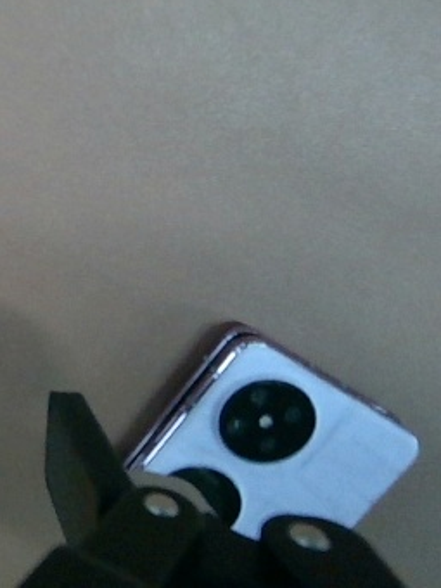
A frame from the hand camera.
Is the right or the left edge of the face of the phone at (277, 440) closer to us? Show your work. Normal (right, down, forward): x=0.36, y=0.33, z=-0.87
Result: Left
